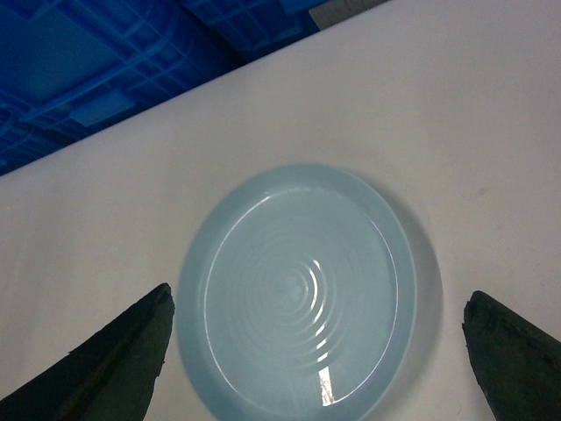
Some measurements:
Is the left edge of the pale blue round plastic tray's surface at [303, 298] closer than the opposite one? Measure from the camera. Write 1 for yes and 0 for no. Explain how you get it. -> Normal (right, down, forward): x=-0.51, y=-0.31, z=-0.80
Result: 0
